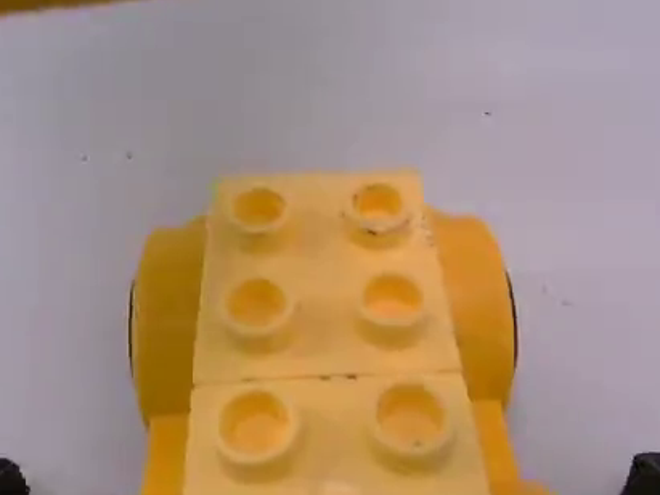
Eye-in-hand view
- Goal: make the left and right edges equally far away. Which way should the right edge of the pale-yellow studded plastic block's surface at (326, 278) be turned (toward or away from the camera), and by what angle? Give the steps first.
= Normal (right, down, forward): x=-0.02, y=-0.66, z=-0.75
Result: turn it 2° away from the camera
